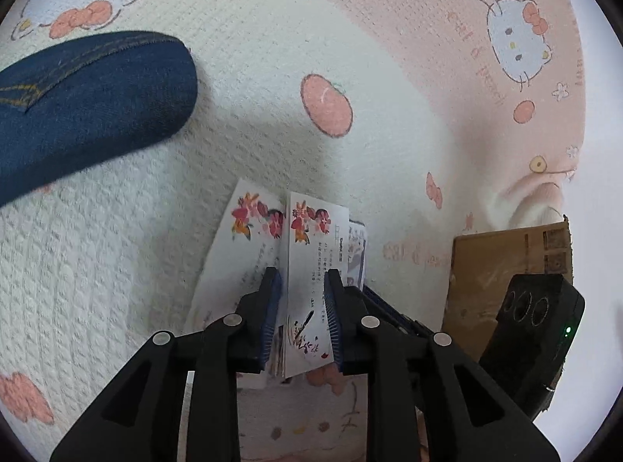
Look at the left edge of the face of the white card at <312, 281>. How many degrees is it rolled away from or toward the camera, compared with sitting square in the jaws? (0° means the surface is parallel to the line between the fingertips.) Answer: toward by 35 degrees
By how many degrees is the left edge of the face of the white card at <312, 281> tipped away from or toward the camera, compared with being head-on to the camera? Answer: toward by 37 degrees
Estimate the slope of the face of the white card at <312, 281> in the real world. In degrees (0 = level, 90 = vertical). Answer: 2 degrees
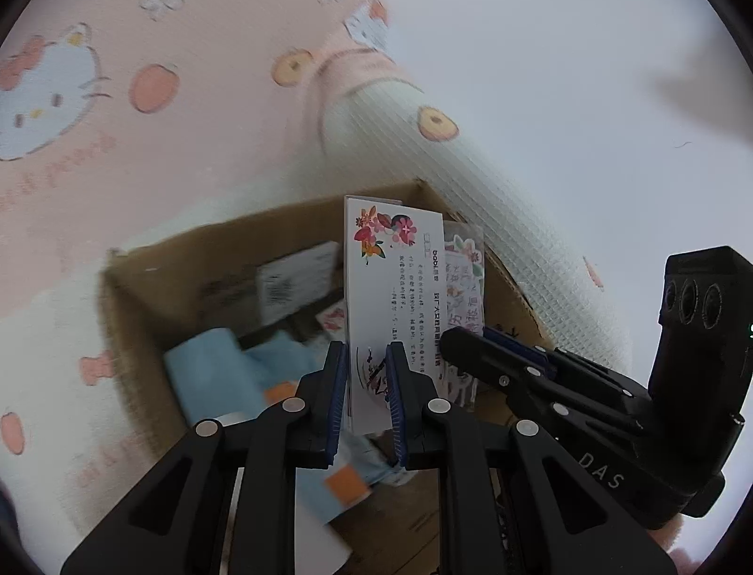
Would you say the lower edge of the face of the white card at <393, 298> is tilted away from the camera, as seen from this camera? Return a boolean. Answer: false
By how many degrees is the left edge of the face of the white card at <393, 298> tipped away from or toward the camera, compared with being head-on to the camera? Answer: toward by 28 degrees
